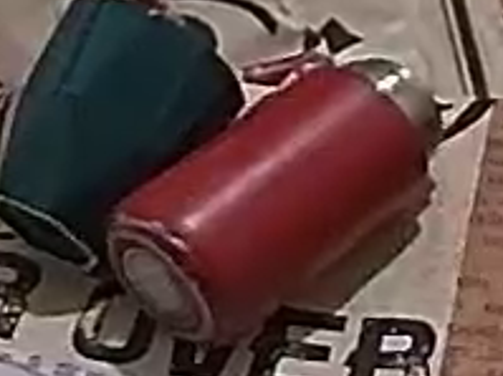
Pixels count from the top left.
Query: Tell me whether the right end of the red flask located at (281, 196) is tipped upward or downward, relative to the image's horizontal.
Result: Up.
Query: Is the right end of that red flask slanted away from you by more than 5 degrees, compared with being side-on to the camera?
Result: Yes.
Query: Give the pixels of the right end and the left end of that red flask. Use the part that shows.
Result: (422, 83) and (138, 305)
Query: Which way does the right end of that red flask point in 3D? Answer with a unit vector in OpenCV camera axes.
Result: x=0.68, y=-0.56, z=0.47
